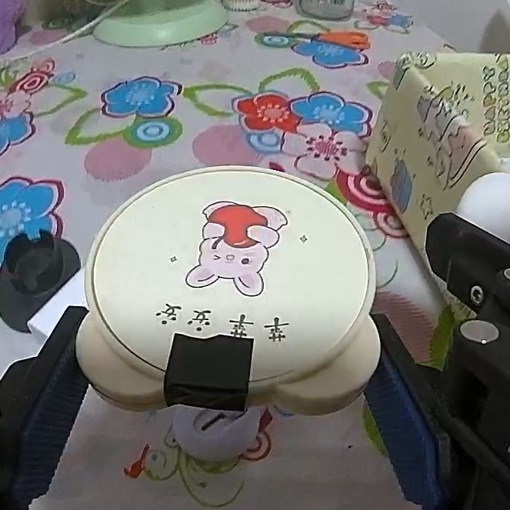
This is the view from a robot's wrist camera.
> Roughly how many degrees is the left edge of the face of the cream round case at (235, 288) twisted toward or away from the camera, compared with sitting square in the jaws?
1° away from the camera
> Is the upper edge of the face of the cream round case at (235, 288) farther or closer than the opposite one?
farther
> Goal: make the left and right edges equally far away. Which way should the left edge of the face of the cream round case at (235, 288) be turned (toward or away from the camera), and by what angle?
0°
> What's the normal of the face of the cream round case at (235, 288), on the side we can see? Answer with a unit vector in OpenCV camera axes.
[0.04, -0.63, -0.78]
